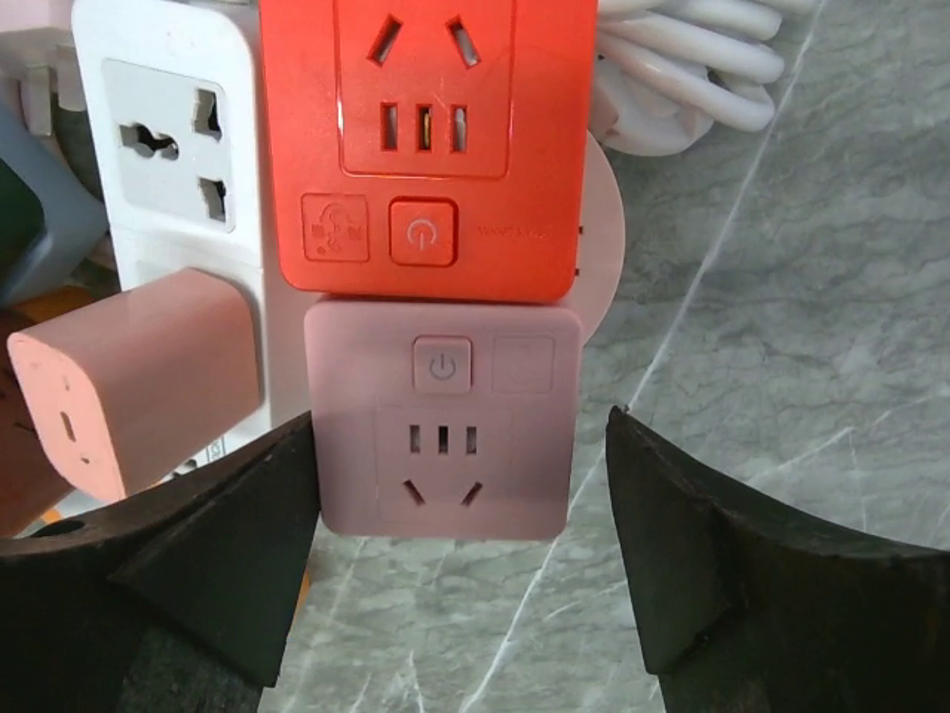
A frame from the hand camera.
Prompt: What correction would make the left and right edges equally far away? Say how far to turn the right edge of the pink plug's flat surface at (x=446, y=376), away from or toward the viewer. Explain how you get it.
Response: Normal (right, down, forward): (-0.02, 0.36, -0.93)
Result: turn it away from the viewer by 4°

